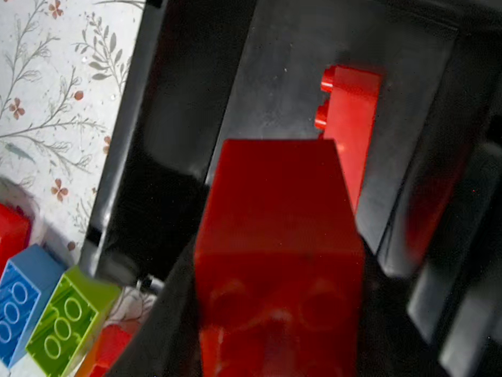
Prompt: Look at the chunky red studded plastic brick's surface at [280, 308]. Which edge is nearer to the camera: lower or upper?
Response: The upper edge

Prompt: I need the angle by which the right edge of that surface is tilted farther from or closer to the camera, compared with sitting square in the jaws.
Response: 1° farther from the camera

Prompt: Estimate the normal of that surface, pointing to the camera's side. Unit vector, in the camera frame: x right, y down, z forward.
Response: [-0.07, 0.49, -0.87]

